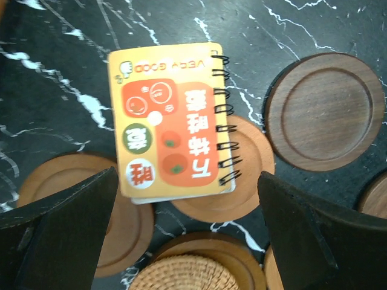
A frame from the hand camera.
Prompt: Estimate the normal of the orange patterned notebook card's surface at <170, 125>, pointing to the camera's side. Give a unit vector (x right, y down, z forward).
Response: (-0.05, 0.09, -0.99)

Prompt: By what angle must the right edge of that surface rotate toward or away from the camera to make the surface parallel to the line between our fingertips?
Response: Turn it 3 degrees away from the camera.

